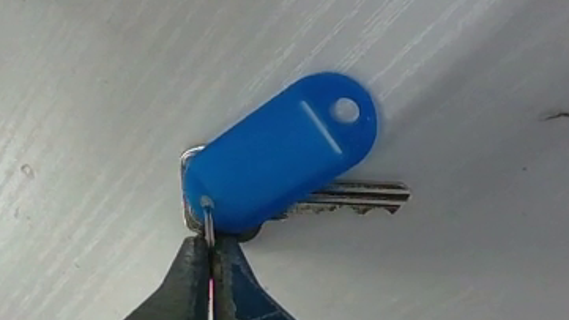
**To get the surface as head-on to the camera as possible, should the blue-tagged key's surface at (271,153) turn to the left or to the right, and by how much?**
Turn it right by 14 deg.

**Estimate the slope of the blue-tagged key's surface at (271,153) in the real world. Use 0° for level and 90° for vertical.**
12 deg.

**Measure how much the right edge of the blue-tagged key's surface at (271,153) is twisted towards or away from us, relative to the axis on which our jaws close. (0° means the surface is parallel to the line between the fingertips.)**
Towards by 19 deg.

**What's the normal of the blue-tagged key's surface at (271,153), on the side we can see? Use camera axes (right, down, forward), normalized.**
[-0.22, 0.22, -0.95]

